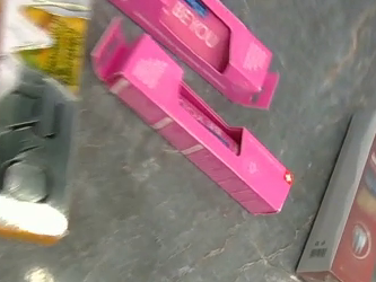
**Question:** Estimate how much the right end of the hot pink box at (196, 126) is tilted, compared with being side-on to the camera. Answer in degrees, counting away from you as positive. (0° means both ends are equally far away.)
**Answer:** 17

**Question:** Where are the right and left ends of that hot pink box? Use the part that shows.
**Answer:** (282, 206) and (100, 37)

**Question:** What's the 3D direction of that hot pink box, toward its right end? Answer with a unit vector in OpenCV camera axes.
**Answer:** x=0.73, y=0.63, z=0.28

